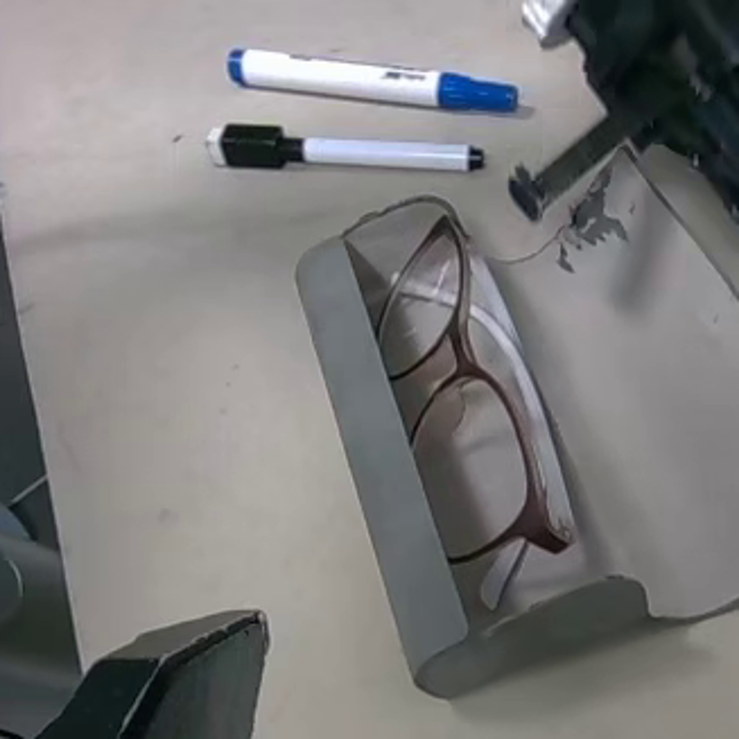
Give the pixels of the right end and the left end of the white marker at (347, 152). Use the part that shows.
(482, 160) and (207, 144)
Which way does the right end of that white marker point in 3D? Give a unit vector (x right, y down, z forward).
[0.97, 0.08, -0.24]
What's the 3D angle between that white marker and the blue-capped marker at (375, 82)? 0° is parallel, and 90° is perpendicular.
11 degrees
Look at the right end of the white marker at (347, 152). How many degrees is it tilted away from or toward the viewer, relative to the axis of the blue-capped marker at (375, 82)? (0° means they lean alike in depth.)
10 degrees away
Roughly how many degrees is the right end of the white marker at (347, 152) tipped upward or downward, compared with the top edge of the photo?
3 degrees down
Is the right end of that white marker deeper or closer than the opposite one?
closer
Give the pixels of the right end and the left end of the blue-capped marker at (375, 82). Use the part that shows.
(517, 100) and (229, 65)
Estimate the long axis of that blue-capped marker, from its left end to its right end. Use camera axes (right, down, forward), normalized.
[0.91, 0.18, -0.38]
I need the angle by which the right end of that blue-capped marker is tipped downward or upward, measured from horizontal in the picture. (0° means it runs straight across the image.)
7 degrees down
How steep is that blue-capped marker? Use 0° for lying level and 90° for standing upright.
0 degrees
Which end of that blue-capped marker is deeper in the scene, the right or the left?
left
